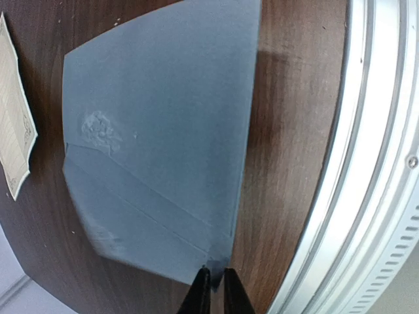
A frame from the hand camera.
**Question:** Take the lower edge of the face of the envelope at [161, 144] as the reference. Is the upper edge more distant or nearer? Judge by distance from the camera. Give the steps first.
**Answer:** Normal (right, down, forward): [-0.28, 0.32, -0.91]
Result: Nearer.

